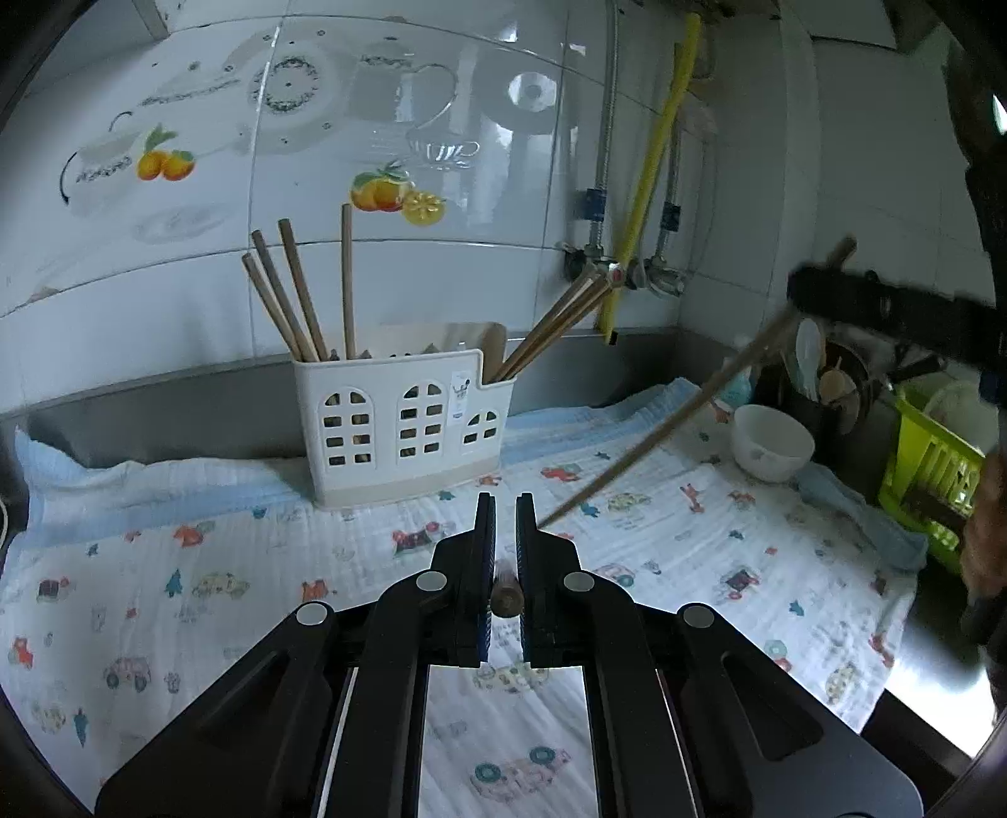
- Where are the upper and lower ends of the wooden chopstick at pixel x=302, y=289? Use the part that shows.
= x=283, y=218 and x=325, y=360
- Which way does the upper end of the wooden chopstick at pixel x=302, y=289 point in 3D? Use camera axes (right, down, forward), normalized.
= x=-0.02, y=-0.71, z=-0.70
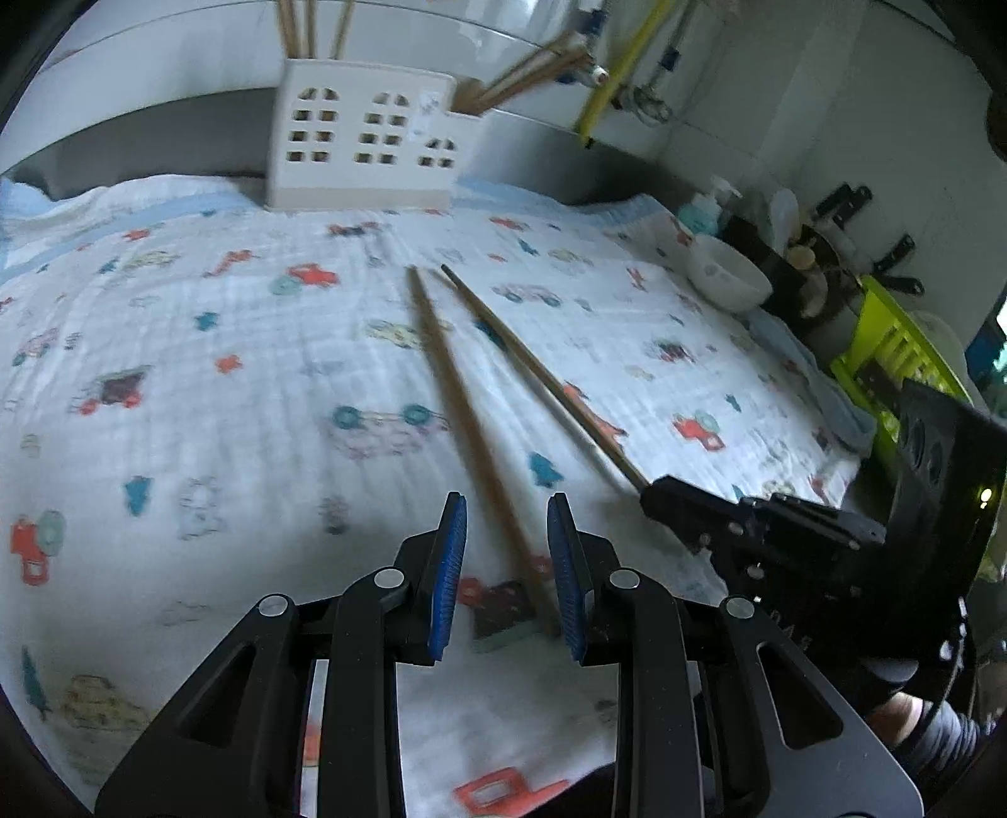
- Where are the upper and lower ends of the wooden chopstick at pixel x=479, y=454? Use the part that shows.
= x=408, y=268 and x=557, y=635
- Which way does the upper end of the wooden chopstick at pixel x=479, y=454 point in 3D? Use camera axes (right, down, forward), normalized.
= x=-0.36, y=-0.76, z=0.54
